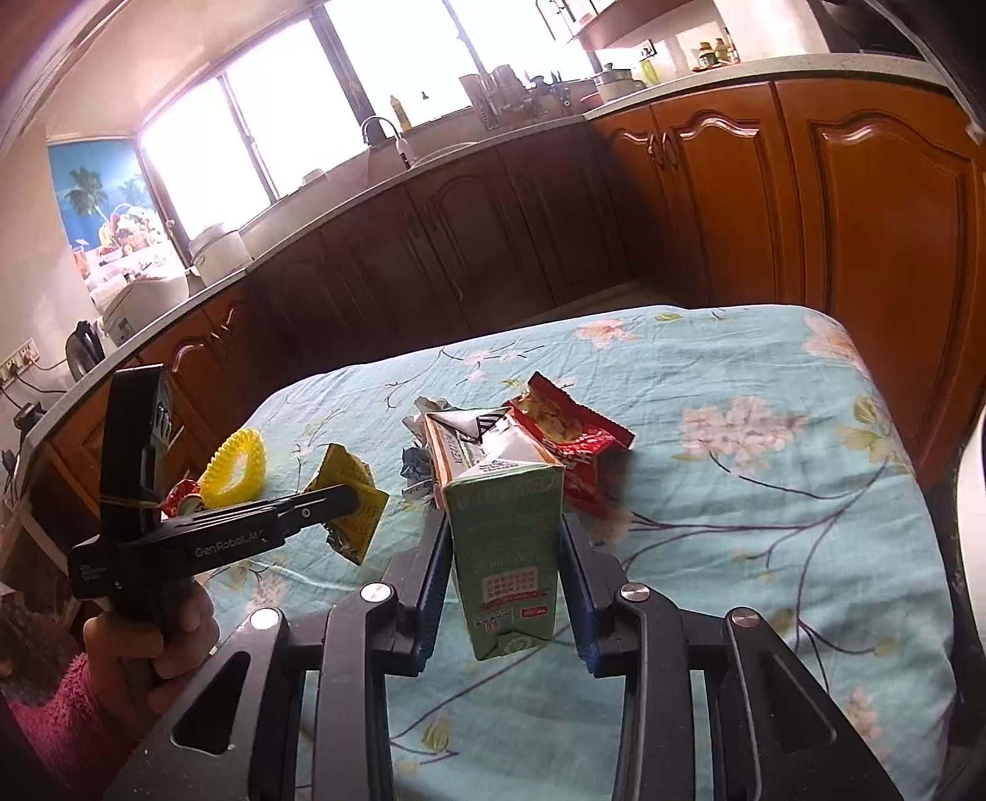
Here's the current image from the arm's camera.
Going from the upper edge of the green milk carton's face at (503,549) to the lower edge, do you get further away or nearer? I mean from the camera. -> Further away.
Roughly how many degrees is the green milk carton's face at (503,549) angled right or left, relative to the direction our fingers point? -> Right by 9°.
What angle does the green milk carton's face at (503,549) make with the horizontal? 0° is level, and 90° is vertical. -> 75°.
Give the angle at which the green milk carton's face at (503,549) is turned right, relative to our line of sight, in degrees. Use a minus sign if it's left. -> 12
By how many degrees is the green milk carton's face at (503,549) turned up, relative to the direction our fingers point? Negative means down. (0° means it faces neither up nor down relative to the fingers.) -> -3
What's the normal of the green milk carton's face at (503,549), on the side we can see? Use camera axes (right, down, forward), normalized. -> x=0.15, y=0.24, z=-0.96
